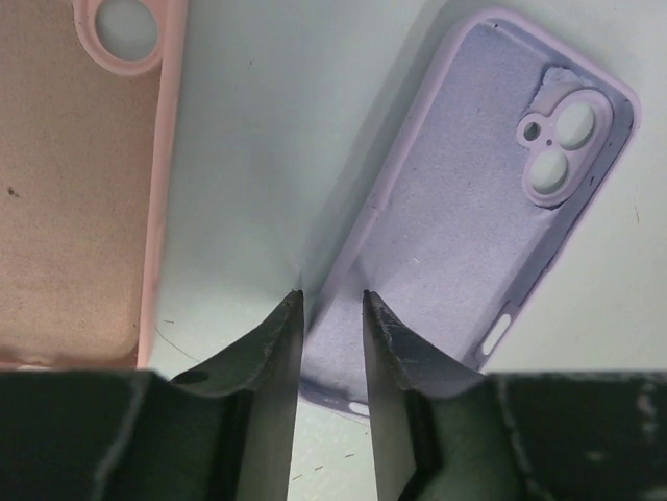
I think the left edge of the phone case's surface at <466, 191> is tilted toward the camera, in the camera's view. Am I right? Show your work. Normal (right, down, forward): [0.13, 0.37, -0.92]
Result: yes
